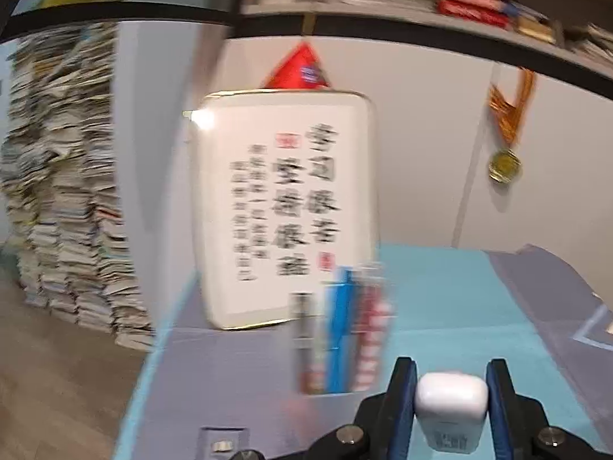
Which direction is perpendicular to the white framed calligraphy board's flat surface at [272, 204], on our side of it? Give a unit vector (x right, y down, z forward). [0.14, 0.01, -0.99]
